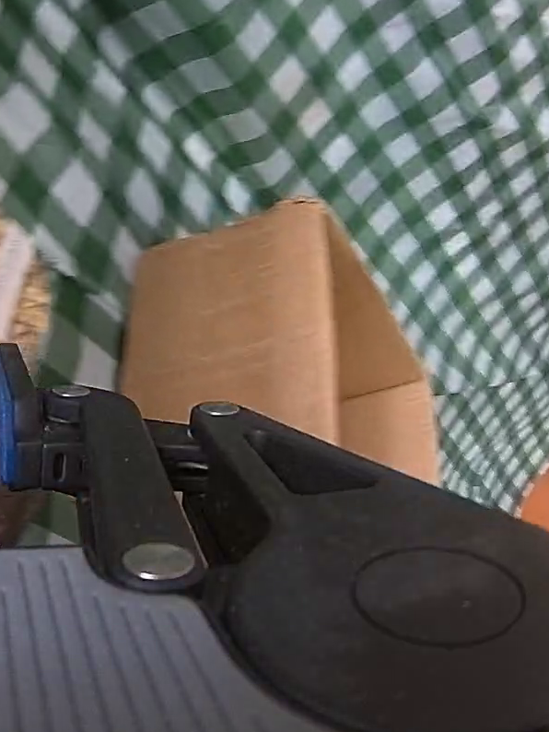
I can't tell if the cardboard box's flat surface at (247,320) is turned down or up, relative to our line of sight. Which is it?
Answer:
up
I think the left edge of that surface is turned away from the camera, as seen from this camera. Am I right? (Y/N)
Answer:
Y
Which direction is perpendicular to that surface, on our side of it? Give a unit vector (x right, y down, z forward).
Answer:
x=-0.41, y=-0.43, z=-0.81
